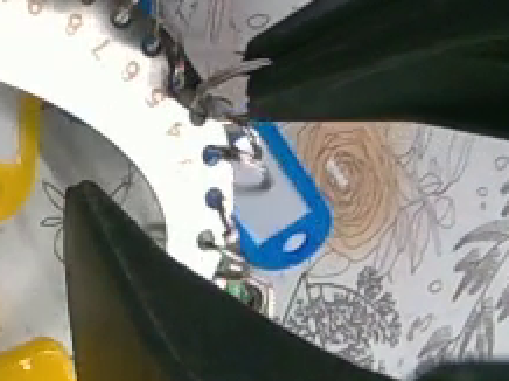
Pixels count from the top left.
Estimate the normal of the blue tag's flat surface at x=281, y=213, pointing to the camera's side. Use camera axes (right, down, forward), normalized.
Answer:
[0.46, 0.29, -0.84]
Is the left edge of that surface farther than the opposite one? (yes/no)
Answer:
No.
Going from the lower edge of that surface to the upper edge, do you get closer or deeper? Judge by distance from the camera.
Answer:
Closer.
